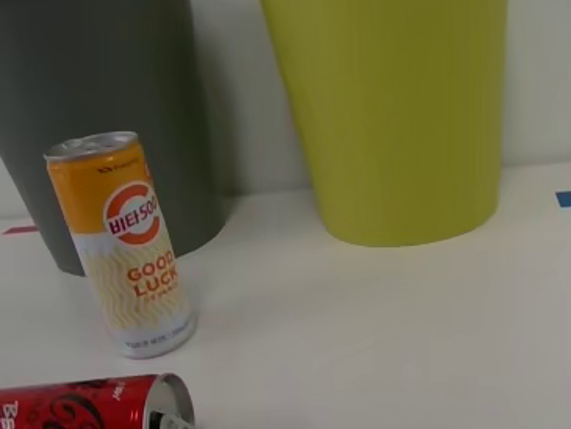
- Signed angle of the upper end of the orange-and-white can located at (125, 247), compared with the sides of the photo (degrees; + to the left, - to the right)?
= 19
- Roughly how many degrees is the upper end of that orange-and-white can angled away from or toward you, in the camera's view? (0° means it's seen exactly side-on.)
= Toward by 19°
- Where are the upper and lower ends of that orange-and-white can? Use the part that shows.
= (87, 136) and (160, 353)
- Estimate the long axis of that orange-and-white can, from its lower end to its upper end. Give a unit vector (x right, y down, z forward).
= (-0.18, -0.93, -0.33)
